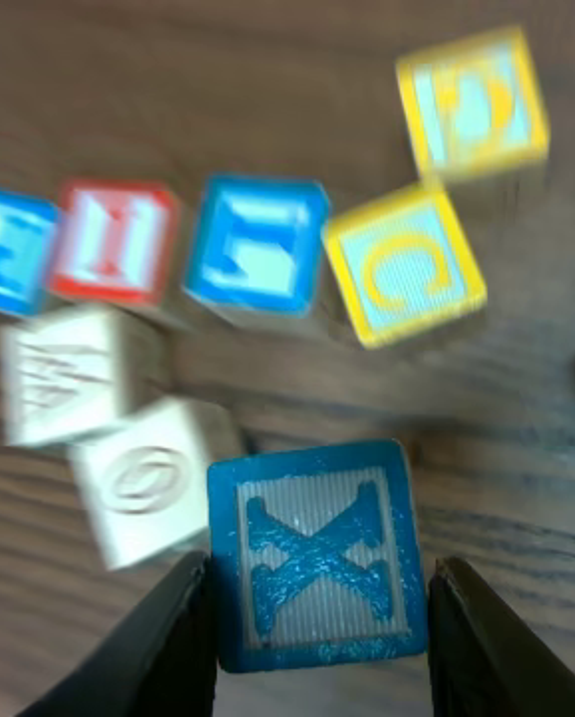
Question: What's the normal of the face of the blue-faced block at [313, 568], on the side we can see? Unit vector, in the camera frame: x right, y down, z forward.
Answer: [-0.12, -0.35, -0.93]

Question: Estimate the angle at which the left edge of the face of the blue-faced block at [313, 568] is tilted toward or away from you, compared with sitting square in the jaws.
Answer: 4 degrees away from me

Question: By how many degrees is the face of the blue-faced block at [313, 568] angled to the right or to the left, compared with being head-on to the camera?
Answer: 5 degrees to the left

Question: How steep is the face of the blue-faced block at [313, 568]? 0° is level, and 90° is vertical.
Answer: 13 degrees

